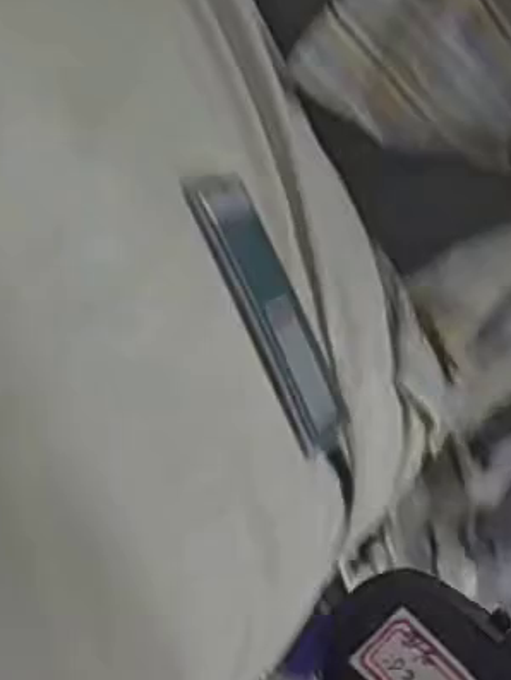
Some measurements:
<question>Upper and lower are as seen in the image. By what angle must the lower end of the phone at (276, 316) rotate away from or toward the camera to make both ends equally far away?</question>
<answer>0 deg</answer>
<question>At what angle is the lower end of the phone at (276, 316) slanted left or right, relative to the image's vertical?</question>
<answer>right by 24 deg</answer>
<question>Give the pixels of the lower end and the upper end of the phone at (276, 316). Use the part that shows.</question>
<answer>(336, 465) and (208, 171)</answer>
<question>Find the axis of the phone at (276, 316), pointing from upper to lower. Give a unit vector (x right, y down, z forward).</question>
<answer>[0.41, 0.91, 0.01]</answer>
